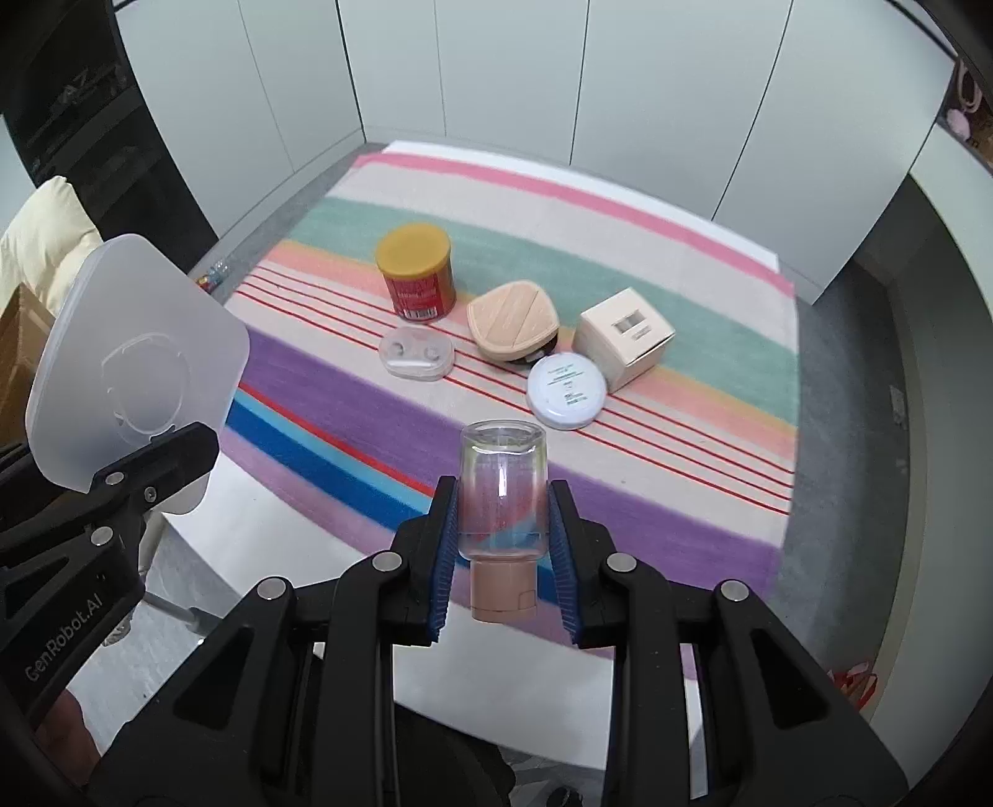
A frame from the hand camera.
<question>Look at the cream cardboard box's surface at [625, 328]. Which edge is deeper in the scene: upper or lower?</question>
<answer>The upper edge.</answer>
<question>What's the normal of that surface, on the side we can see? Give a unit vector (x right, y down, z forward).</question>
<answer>x=-0.03, y=-0.40, z=-0.92</answer>
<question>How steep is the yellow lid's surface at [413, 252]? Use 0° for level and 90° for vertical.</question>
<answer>3°.</answer>
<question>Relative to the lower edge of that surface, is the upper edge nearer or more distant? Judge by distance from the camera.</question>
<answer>More distant.</answer>
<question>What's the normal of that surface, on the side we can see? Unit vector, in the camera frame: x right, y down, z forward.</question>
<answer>x=0.00, y=-0.36, z=-0.93</answer>
